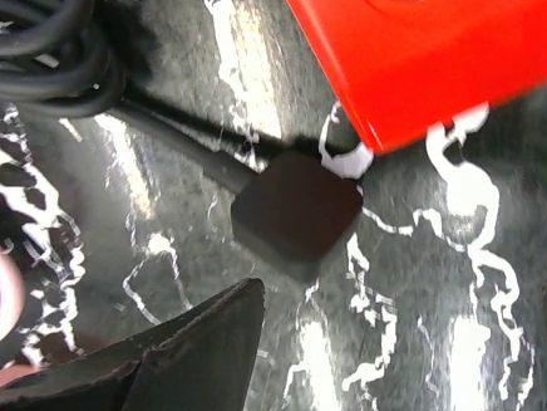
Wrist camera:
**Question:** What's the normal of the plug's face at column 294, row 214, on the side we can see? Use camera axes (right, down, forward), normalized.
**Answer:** (0.00, -0.53, -0.85)

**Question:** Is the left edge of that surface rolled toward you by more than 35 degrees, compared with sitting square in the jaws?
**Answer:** Nope

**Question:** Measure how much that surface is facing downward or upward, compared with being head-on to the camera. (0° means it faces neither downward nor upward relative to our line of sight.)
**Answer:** Upward by 31 degrees

